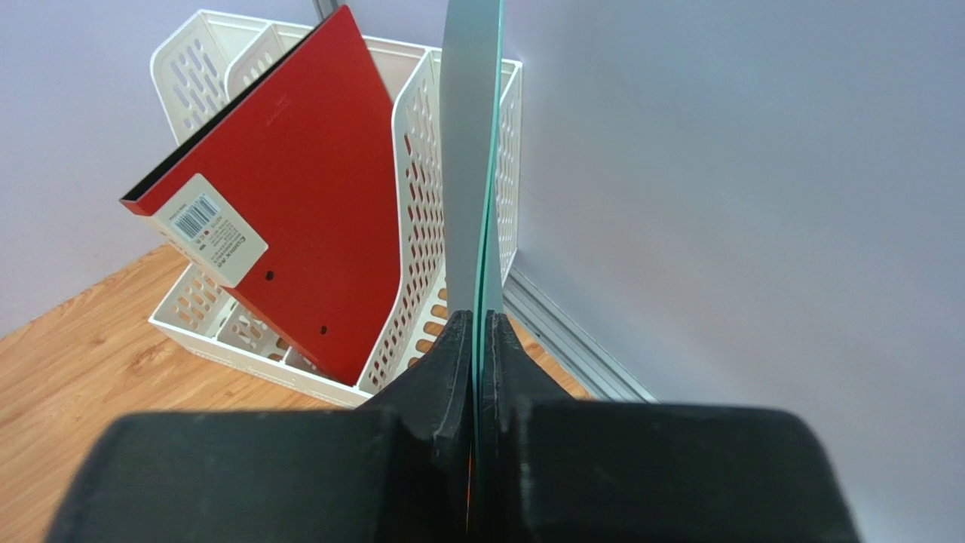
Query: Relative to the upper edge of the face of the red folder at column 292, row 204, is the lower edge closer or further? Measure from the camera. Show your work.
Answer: Normal (right, down, forward): (0.87, 0.19, -0.46)
Result: further
